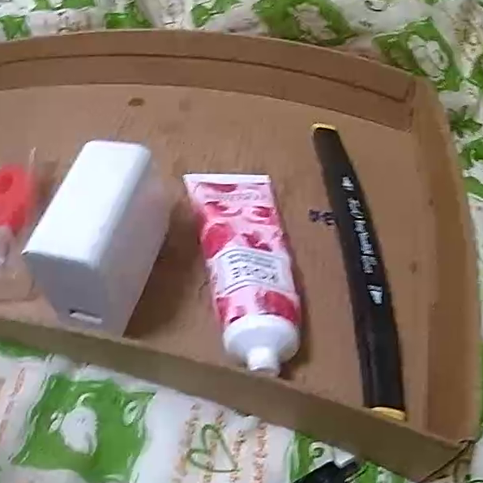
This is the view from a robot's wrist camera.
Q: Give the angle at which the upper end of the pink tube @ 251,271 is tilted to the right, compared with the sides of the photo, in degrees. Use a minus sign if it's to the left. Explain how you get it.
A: Ends: upper 228,167; lower 263,376
Result: -10
